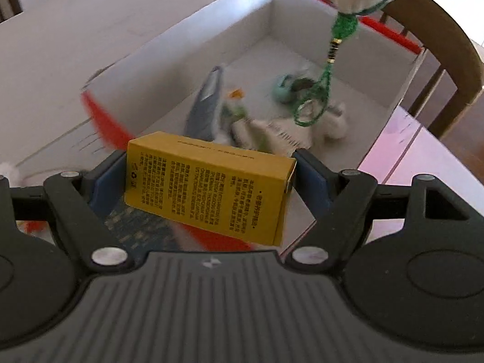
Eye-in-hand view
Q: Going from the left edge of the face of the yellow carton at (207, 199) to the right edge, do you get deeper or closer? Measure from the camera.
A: Closer.
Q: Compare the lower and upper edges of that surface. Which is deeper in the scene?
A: The lower edge.
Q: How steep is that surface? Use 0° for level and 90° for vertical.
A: 47°.
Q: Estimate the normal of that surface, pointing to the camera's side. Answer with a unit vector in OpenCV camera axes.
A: (-0.30, 0.28, -0.91)
